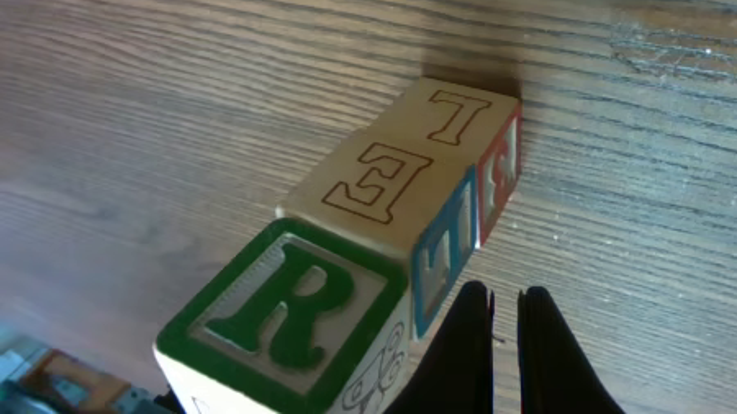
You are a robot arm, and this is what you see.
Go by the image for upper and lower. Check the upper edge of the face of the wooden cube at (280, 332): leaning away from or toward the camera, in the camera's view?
Away from the camera.
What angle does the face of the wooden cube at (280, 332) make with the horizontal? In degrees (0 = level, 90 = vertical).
90 degrees.
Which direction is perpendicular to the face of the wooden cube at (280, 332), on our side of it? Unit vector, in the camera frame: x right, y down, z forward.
[-0.05, -0.68, -0.73]
